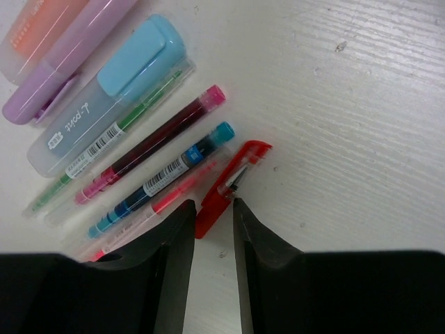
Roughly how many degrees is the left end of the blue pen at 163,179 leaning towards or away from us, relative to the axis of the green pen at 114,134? 1 degree towards.
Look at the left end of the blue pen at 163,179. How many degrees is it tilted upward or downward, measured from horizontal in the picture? 38 degrees down.
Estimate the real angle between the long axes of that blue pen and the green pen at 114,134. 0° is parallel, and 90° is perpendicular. 1 degree.
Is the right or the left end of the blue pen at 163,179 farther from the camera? Left.
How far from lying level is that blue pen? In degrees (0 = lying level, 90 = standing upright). 1 degree.
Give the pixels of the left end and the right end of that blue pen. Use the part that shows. 87,237 and 231,127
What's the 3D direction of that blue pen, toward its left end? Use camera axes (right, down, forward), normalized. x=-0.77, y=0.55, z=0.31
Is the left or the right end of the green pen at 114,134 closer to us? Right.
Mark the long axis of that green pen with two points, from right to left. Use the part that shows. 193,64 and 25,215
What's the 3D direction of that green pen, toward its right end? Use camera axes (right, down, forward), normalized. x=0.78, y=-0.54, z=-0.32
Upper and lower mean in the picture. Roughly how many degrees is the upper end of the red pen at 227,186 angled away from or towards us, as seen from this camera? 20 degrees towards.
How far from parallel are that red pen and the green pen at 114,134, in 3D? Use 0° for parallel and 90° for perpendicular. 20 degrees.
